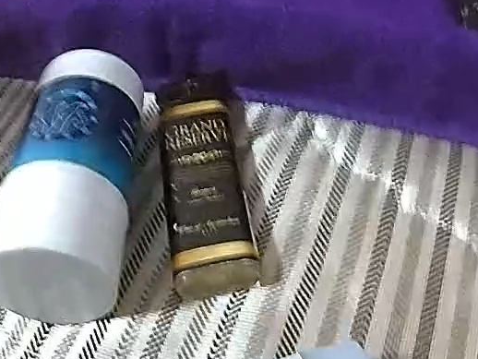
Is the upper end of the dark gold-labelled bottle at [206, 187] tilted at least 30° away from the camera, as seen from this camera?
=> Yep.
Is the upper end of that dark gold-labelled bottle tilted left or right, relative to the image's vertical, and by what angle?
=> Left by 9°.
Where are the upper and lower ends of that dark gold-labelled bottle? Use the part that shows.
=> [190, 81] and [223, 293]
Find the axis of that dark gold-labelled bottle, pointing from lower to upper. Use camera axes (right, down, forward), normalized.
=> x=-0.15, y=-0.73, z=0.66
